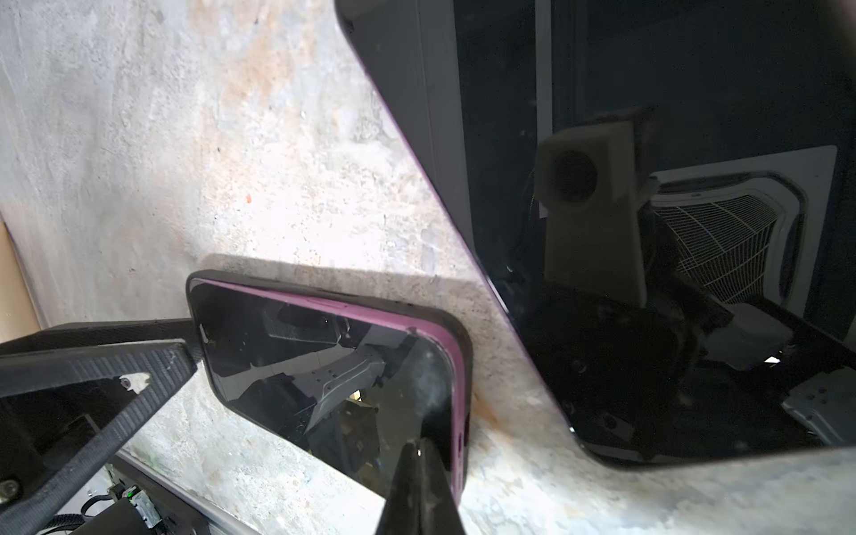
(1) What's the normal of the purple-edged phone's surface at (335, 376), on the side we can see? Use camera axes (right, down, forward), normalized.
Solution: (-0.42, 0.22, -0.88)
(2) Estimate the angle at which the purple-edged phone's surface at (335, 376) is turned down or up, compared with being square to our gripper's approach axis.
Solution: 8 deg up
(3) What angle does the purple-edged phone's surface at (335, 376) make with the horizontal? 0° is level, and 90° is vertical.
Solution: 1 deg
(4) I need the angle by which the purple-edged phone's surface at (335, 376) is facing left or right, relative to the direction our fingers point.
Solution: 29 deg left
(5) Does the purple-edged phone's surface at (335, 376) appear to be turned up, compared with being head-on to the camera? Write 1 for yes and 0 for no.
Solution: 0
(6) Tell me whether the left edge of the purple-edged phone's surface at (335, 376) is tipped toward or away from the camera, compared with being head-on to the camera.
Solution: Away from the camera
